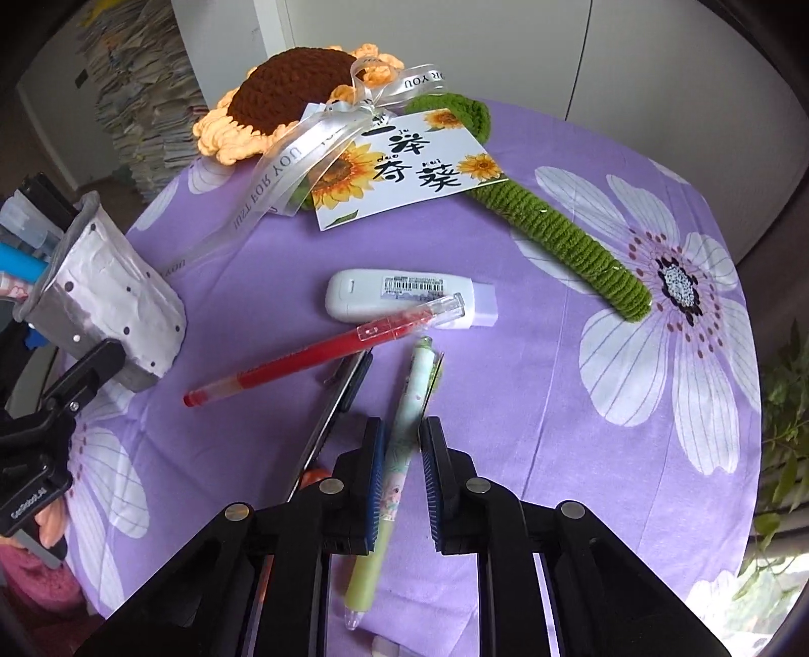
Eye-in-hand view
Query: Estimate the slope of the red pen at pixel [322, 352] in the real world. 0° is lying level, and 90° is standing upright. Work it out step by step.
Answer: Ends: right [464, 303]; left [184, 404]
Axis, left to right (right, down, forward): x=0.94, y=-0.33, z=-0.02
Up: x=-0.03, y=-0.46, z=-0.89
Result: 8 deg
